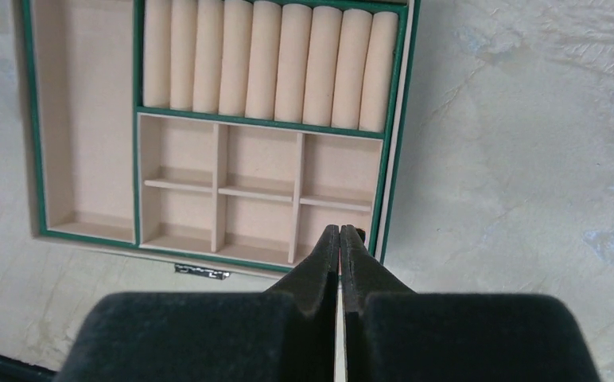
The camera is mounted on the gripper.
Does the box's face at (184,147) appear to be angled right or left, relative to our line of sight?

left

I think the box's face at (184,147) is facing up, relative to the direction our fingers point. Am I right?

yes

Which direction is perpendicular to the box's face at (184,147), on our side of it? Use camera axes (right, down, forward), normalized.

x=-0.20, y=0.20, z=-0.96

